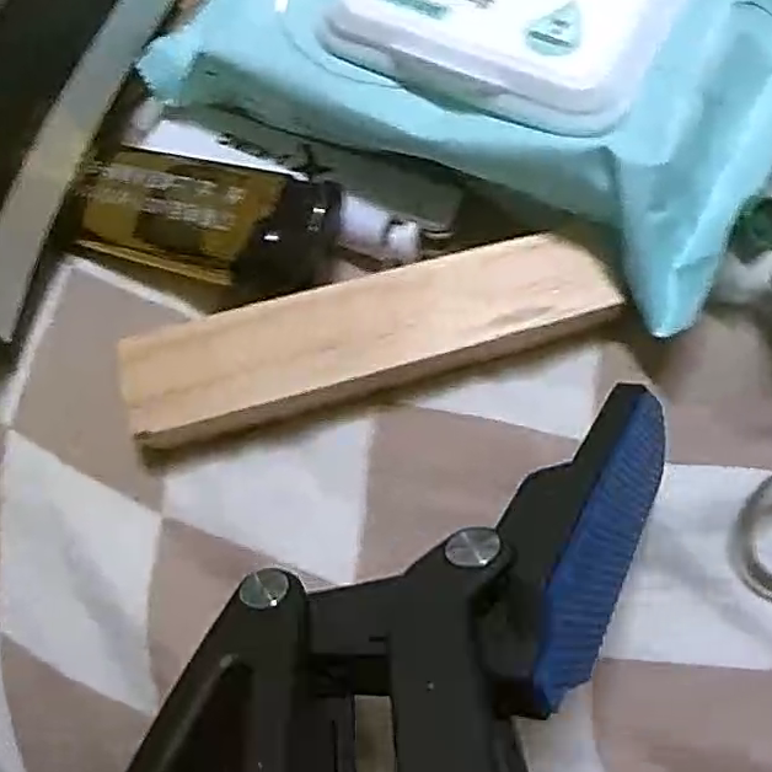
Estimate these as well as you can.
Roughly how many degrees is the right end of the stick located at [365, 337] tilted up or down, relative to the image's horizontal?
Up by 16 degrees.
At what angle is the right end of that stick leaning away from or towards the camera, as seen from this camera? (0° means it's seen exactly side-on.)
0 degrees.
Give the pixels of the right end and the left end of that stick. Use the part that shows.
[615, 267] and [123, 404]
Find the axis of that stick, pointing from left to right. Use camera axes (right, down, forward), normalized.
x=0.96, y=-0.29, z=0.02
